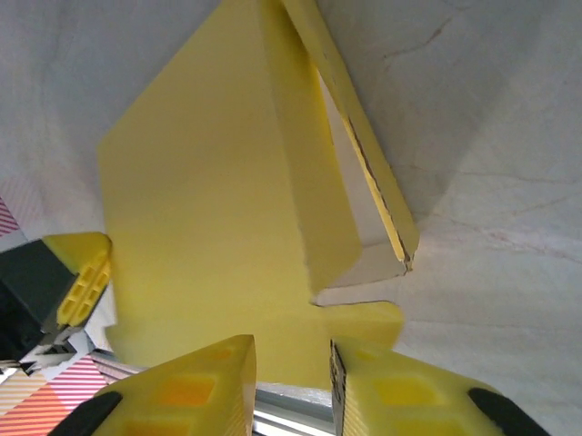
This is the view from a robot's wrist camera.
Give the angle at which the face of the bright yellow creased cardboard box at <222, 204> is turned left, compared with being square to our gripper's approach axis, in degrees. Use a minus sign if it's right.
43

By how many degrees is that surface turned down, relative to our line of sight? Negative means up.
4

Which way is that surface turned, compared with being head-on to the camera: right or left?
left

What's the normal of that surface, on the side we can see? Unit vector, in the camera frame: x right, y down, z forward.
[-0.65, 0.07, -0.76]

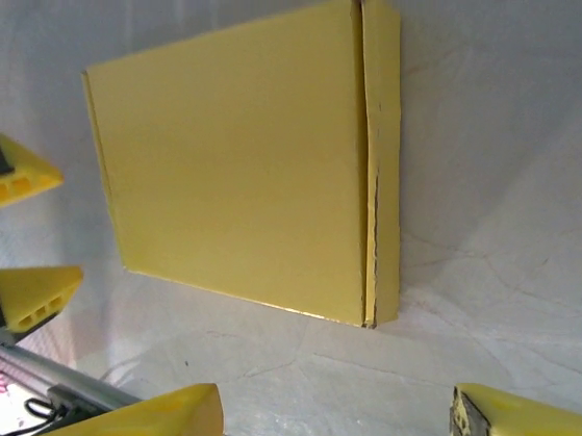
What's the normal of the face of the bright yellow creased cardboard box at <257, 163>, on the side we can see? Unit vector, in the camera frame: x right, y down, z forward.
[-0.62, 0.21, -0.75]

